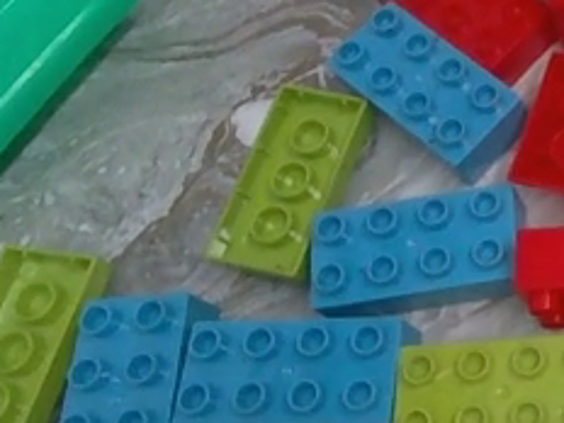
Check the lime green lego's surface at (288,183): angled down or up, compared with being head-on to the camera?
Up

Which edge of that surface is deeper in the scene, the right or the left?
Left

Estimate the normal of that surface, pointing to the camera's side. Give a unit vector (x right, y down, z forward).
(-0.40, -0.35, -0.85)

